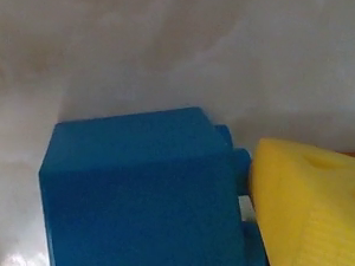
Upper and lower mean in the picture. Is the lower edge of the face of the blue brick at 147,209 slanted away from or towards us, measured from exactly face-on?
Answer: Away.
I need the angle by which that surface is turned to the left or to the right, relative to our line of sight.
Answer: 6° right.
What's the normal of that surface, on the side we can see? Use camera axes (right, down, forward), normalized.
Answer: [0.17, 0.17, -0.97]
